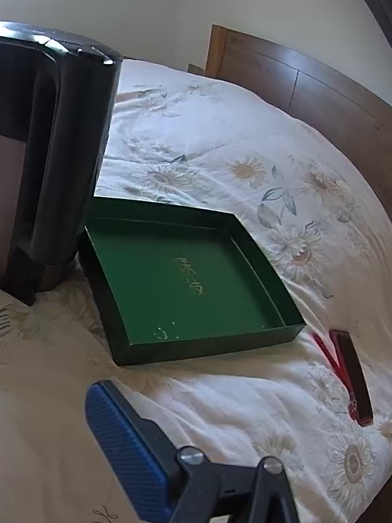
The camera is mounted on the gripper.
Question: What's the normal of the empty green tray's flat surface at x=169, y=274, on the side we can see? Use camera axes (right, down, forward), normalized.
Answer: x=0.46, y=-0.73, z=-0.51

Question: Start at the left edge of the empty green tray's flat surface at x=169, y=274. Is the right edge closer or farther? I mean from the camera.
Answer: farther

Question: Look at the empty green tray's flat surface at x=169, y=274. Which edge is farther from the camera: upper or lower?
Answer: upper

